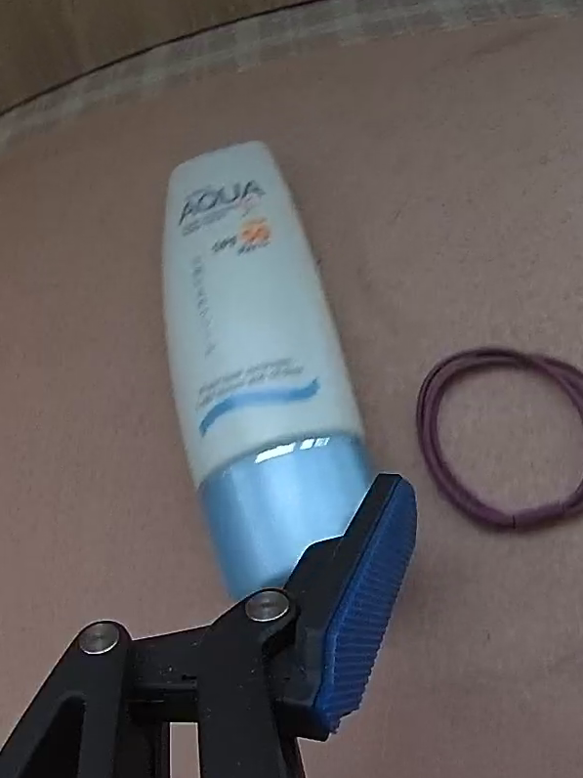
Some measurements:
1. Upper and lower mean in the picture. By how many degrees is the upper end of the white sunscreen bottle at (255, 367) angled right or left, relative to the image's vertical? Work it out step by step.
Ends: upper (226, 144); lower (310, 585)
Result: Left by 11 degrees.
